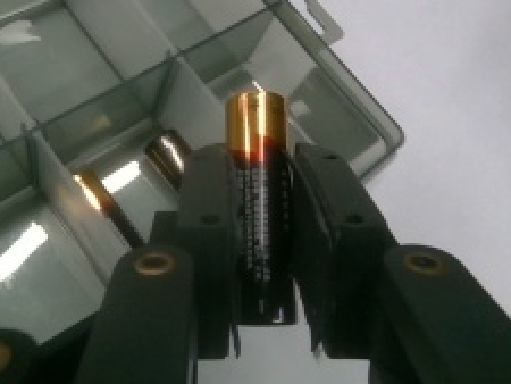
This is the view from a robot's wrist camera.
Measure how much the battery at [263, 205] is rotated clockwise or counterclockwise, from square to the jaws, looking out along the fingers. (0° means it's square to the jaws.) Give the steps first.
Ends: upper [255, 92]; lower [272, 324]
Axis, lower to upper (right, down, forward): [-0.07, -1.00, 0.03]
Fingers: [-0.08, -0.37, 0.93]
Result: Counterclockwise by 4 degrees

